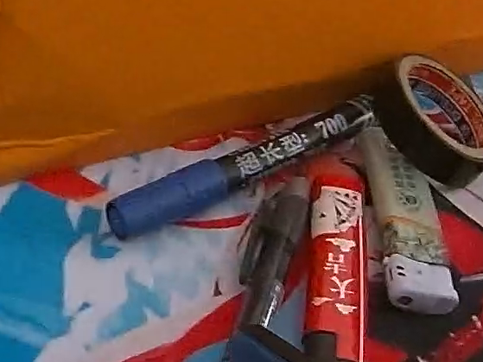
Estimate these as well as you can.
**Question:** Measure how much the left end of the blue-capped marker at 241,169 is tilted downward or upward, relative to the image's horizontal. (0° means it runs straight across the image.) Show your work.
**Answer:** Ends: left 107,228; right 373,107
Result: 25 deg downward

